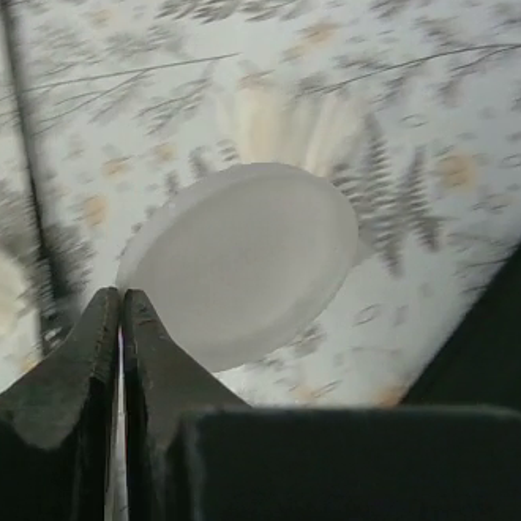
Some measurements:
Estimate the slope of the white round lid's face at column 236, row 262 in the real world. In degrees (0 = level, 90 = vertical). 61°
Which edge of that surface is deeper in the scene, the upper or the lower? the lower edge
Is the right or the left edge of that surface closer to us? the left edge
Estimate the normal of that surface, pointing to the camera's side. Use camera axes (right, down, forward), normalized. (0.42, 0.58, -0.70)
